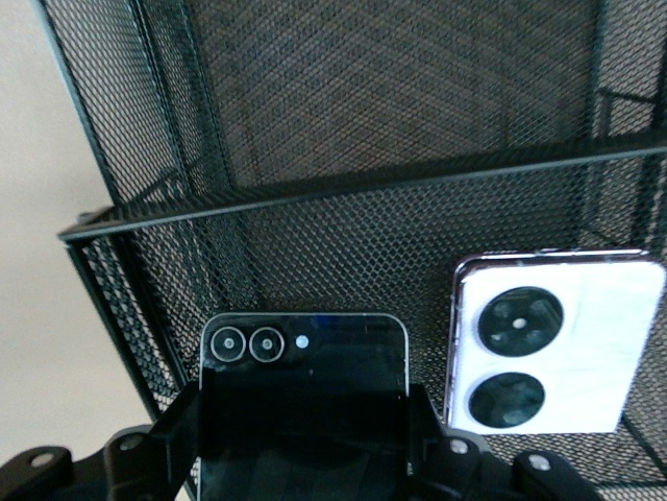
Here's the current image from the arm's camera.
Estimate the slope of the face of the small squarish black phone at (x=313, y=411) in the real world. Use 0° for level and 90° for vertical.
28°

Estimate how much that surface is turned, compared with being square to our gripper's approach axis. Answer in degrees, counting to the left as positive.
-2

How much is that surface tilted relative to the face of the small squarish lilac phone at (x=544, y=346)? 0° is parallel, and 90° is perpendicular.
28°

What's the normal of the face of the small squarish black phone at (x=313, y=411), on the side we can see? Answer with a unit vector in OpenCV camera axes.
x=0.03, y=-0.07, z=-1.00

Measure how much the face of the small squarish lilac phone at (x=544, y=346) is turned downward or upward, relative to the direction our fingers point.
17° down

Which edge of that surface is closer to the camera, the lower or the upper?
upper

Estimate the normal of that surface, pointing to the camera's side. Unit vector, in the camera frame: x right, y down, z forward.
x=0.01, y=0.40, z=-0.92

